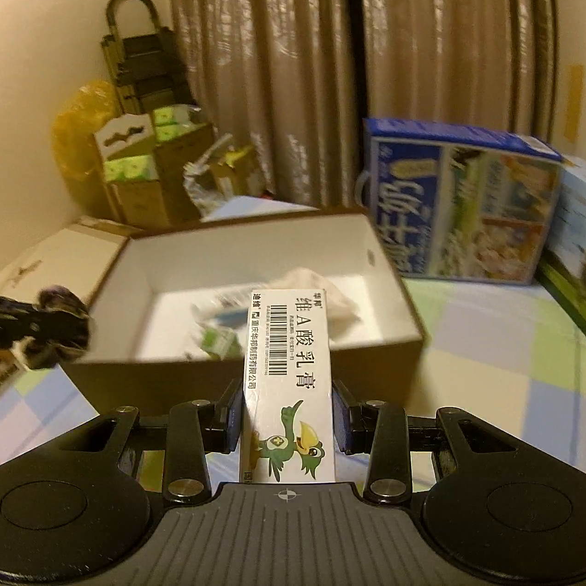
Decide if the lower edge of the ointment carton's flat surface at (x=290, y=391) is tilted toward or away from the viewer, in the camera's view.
toward the viewer

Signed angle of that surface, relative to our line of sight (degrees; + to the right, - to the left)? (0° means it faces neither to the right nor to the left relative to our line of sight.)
-2

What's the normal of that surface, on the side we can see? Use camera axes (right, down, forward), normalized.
[-0.03, -0.64, -0.77]

